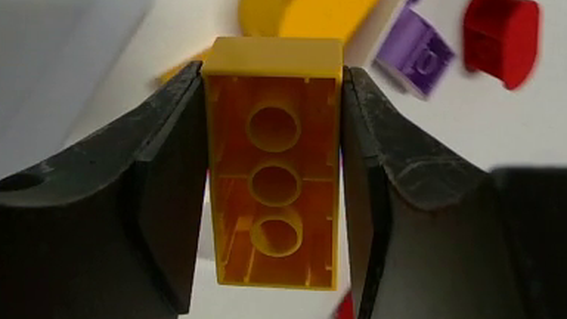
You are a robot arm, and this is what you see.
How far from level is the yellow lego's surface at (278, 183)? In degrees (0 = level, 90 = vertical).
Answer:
40 deg
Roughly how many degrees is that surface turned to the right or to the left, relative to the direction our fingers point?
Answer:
3 deg to the left
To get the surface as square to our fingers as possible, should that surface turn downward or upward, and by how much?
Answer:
Turn it 30 deg downward
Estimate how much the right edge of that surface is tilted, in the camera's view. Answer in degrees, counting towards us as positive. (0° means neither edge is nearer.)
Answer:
6
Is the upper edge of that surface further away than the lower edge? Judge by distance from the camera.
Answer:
No
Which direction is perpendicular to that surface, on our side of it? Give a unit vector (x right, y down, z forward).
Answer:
[-0.07, 0.57, -0.82]
